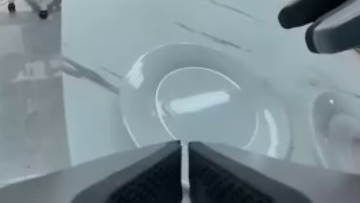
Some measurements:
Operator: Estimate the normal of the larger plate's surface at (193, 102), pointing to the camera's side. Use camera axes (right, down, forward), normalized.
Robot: (0.24, -0.57, -0.79)
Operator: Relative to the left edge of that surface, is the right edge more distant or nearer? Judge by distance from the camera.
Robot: More distant
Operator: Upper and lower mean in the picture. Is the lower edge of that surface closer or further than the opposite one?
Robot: Closer
